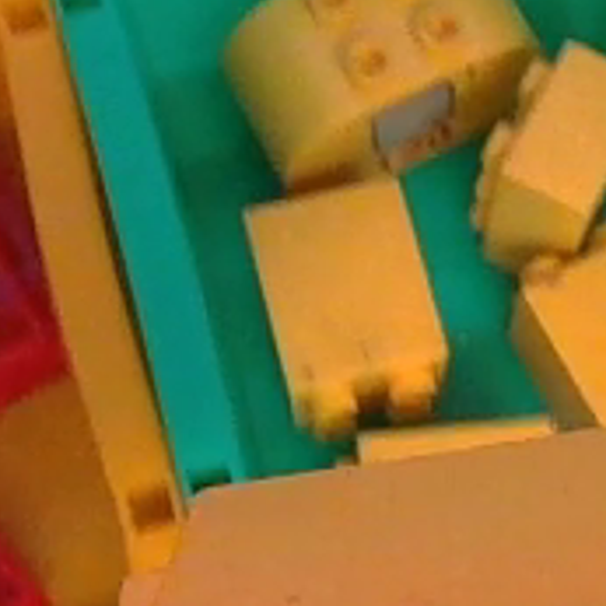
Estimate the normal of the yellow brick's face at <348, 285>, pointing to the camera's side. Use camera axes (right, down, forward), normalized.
x=-0.02, y=-0.31, z=-0.95

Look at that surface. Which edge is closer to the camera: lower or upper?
the lower edge

